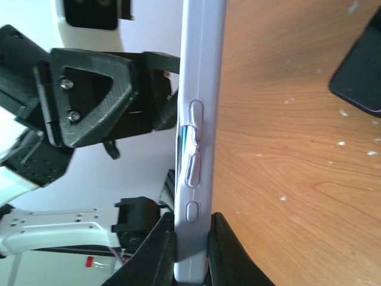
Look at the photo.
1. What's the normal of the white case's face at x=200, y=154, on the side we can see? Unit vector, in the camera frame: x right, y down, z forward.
[0.02, 0.17, -0.99]
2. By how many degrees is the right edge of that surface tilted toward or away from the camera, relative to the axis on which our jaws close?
away by 2°
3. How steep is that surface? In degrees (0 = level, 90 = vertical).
74°
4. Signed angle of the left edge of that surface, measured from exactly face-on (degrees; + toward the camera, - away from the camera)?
3
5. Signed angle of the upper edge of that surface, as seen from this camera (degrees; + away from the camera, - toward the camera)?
-13
